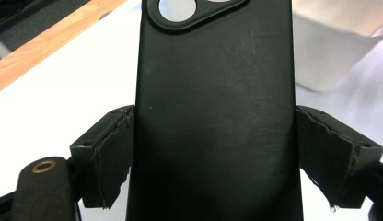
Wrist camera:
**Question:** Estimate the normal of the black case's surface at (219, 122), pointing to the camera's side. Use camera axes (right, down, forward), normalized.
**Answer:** (-0.08, -0.13, -0.99)

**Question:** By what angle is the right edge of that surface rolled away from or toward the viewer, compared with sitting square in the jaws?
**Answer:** Toward by 3°.

